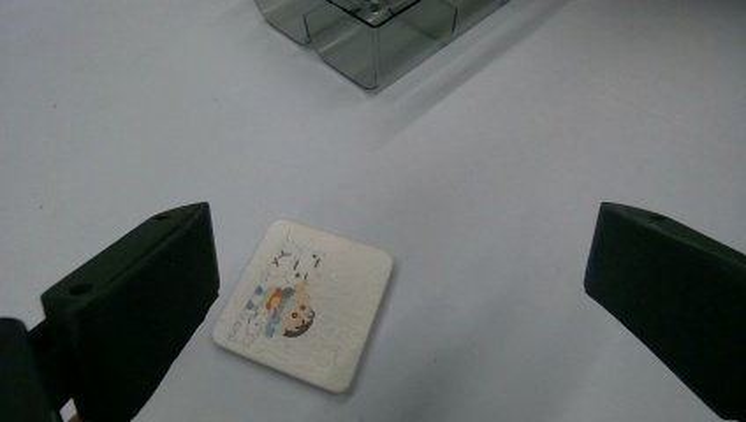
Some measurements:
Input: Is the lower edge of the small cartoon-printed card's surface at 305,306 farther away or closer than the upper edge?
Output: closer
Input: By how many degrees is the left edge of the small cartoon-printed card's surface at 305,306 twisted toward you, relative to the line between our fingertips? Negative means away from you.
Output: -2
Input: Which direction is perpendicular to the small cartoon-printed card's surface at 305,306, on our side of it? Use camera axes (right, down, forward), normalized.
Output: [-0.04, -0.48, -0.87]
